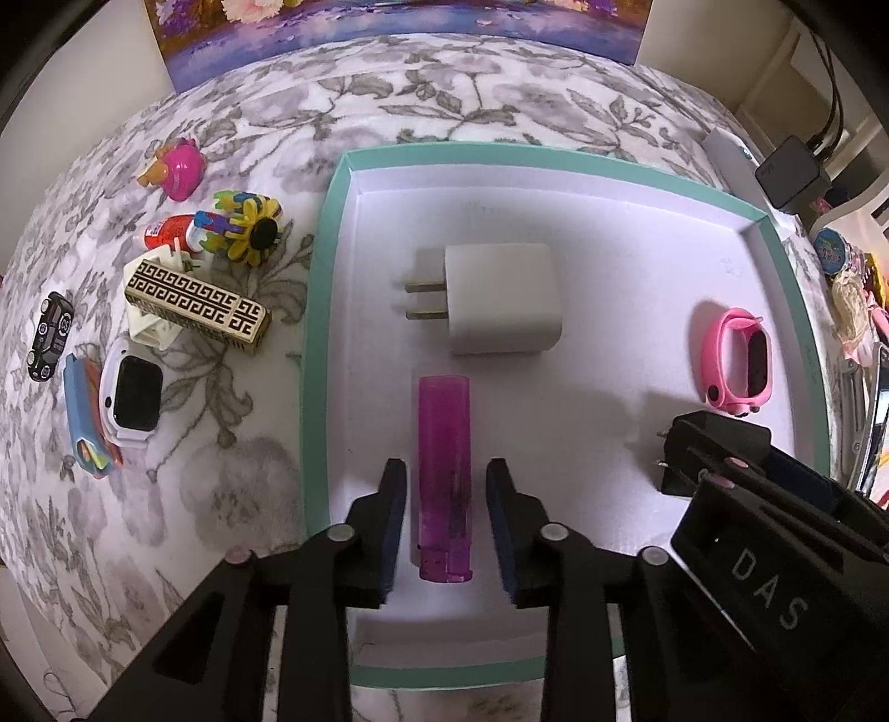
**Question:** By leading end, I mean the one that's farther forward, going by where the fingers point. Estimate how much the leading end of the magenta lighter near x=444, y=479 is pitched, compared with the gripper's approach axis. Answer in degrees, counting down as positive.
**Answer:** -59

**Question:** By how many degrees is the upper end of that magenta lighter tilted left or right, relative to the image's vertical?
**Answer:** 0°

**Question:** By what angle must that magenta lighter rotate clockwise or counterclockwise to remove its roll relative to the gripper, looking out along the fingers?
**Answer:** 0°

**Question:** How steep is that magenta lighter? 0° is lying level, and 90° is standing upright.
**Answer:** 3°

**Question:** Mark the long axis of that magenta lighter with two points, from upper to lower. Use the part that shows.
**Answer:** x=443, y=375 and x=444, y=583

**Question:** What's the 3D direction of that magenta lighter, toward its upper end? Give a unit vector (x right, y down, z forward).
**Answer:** x=0.00, y=-0.95, z=0.32

